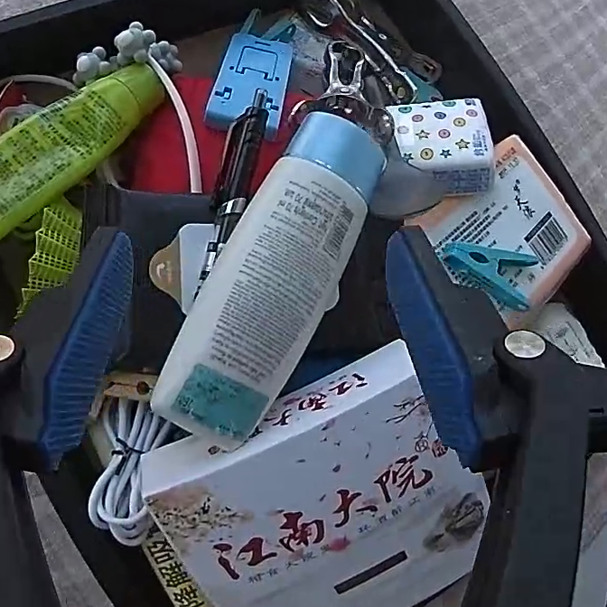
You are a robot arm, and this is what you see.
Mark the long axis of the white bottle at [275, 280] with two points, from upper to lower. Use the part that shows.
[350, 121] and [194, 434]
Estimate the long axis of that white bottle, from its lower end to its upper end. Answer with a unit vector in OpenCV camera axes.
(0.40, -0.88, 0.28)
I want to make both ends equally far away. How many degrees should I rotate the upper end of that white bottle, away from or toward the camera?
turn it 19 degrees toward the camera
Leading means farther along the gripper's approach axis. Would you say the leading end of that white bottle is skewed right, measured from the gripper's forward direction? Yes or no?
yes
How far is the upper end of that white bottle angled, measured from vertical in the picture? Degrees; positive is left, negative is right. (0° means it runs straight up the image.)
-26
